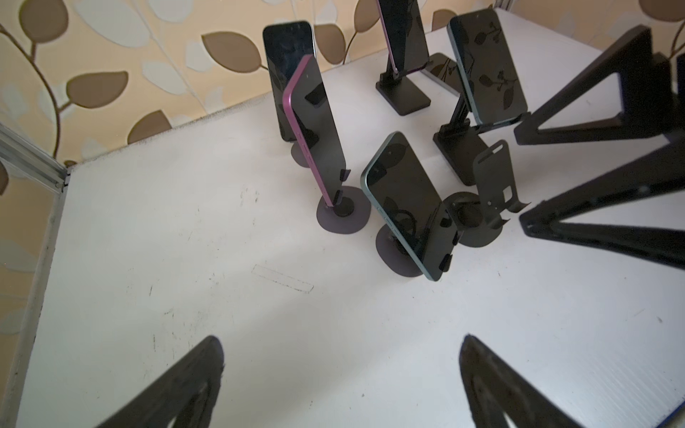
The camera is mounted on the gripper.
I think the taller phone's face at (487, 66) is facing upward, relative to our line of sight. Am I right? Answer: yes
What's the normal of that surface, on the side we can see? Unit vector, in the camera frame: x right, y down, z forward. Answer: x=0.05, y=-0.07, z=-1.00
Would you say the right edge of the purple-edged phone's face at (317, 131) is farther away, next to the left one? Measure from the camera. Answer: yes
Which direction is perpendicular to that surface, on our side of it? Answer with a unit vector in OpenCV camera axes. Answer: x=0.95, y=0.07, z=-0.32
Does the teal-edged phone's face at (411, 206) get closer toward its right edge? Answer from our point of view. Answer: no
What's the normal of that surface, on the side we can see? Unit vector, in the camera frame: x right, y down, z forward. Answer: x=0.58, y=-0.01, z=-0.81
